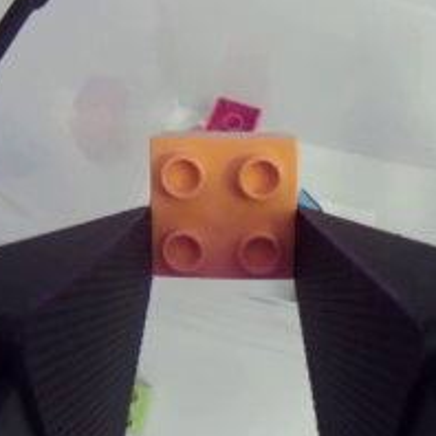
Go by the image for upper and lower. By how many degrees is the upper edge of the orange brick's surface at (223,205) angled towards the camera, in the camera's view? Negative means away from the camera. 8
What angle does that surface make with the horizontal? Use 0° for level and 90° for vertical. 29°
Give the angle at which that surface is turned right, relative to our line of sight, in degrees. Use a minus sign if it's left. -1
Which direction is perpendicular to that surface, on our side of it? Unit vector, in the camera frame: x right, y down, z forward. (-0.02, 0.17, -0.99)
